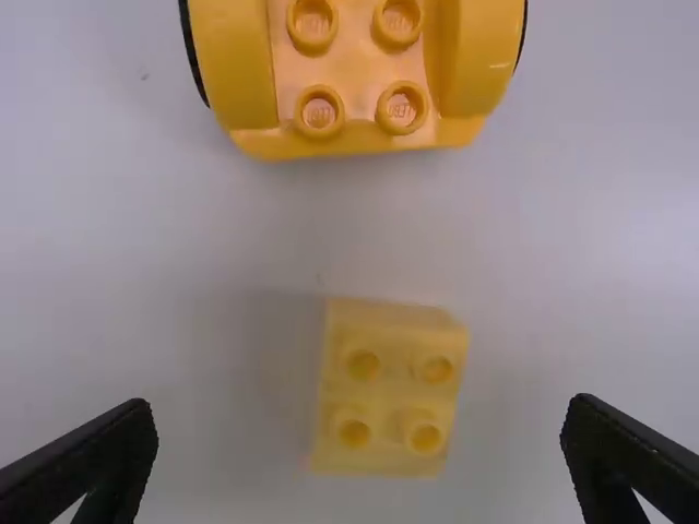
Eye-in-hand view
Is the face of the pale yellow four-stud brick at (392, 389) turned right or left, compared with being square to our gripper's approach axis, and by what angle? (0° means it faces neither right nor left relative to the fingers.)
3 deg right
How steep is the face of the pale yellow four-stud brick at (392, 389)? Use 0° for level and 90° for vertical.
7 deg
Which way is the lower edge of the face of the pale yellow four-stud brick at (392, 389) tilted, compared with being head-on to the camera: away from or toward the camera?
Away from the camera
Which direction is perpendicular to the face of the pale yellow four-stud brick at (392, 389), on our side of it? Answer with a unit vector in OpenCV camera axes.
(0.03, 0.10, -0.99)
